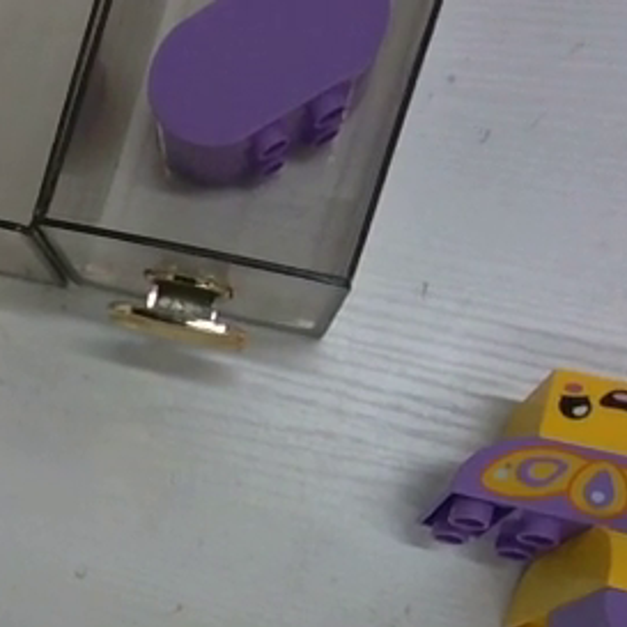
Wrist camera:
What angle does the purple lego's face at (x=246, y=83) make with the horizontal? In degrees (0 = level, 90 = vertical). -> 0°
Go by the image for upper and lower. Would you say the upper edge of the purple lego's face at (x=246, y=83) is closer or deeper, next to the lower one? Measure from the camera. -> deeper
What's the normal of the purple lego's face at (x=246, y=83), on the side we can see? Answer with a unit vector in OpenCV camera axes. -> x=0.07, y=-0.20, z=-0.98
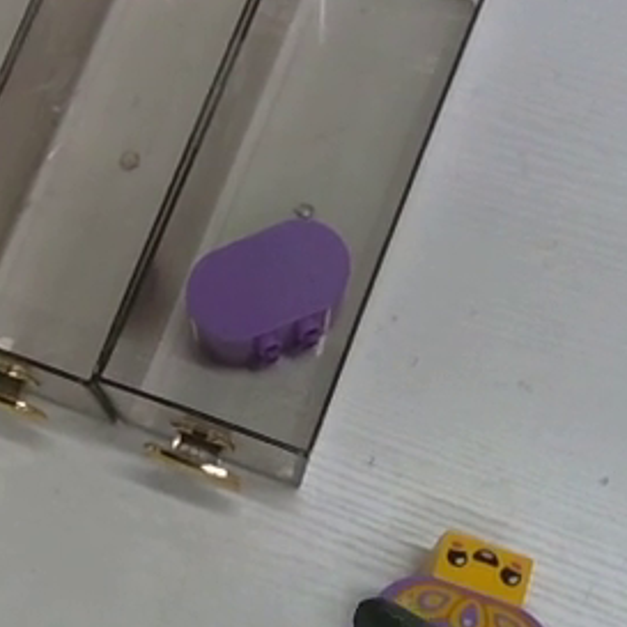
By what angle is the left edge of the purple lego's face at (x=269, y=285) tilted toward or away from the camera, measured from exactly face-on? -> 0°
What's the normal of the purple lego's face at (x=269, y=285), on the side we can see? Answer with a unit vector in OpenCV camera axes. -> x=0.05, y=-0.34, z=-0.94
